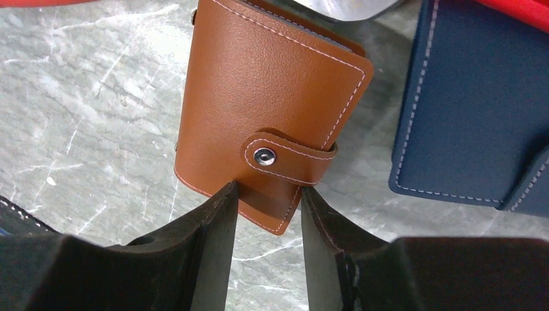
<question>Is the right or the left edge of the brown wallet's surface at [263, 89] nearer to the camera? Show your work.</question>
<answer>Normal (right, down, forward): [-0.26, 0.50, -0.83]
Result: Right</answer>
